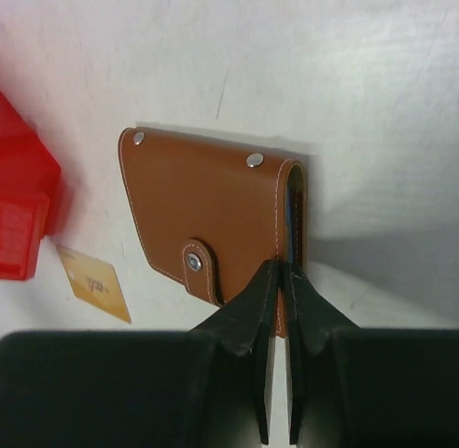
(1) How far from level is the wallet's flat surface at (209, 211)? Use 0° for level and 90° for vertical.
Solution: 3°
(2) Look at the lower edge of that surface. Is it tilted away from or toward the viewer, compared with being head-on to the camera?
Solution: Away
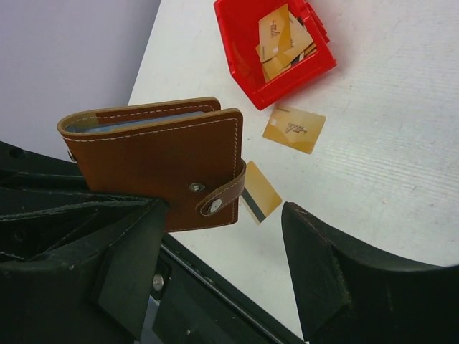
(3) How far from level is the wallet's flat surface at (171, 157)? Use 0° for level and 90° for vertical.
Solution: 77°
